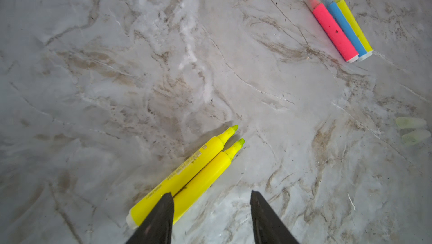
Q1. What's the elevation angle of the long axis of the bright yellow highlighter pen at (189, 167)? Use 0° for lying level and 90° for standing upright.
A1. 0 degrees

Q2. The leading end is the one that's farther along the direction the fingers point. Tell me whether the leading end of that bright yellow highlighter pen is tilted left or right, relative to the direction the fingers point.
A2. right

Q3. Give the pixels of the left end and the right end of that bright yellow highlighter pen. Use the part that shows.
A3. (126, 222) and (238, 126)

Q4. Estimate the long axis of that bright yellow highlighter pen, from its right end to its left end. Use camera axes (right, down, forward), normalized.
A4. (-0.76, 0.56, -0.33)

